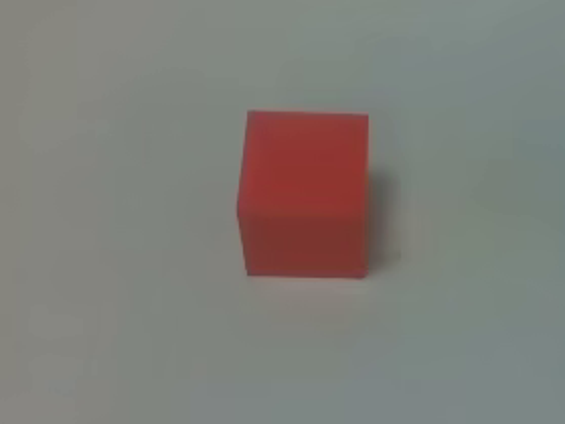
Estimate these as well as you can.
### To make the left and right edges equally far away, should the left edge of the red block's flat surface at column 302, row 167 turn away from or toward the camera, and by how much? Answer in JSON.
{"turn": "none", "degrees": 0}

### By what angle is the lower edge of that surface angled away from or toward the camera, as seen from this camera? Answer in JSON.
{"direction": "toward", "degrees": 38}

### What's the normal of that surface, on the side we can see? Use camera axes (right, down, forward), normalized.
x=-0.01, y=-0.59, z=-0.81

